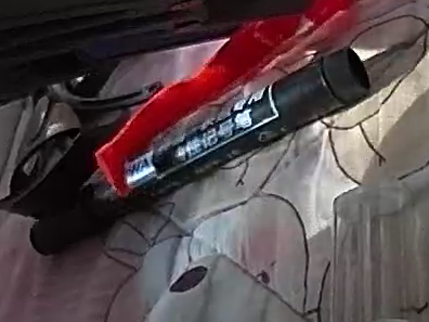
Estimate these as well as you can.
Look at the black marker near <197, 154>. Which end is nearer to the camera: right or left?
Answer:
right
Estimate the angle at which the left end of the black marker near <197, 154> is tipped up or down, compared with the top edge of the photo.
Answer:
28° down
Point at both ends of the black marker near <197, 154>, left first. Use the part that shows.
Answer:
<33, 246> and <366, 70>
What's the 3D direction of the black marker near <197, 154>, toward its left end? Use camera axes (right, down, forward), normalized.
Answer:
x=-0.67, y=0.33, z=0.67
